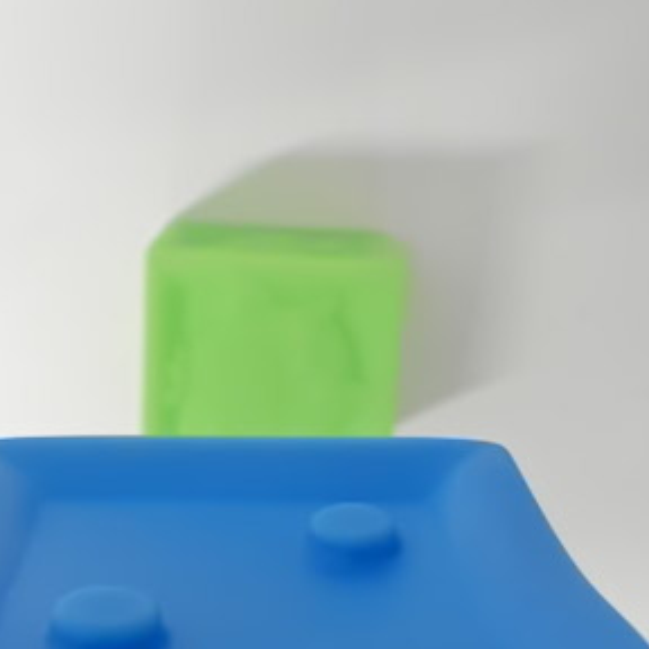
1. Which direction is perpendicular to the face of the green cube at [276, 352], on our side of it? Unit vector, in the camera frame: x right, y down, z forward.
(0.04, 0.12, -0.99)
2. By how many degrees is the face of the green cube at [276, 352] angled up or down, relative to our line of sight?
8° down.
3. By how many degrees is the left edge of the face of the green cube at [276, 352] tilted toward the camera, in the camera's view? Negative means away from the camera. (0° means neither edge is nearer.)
0
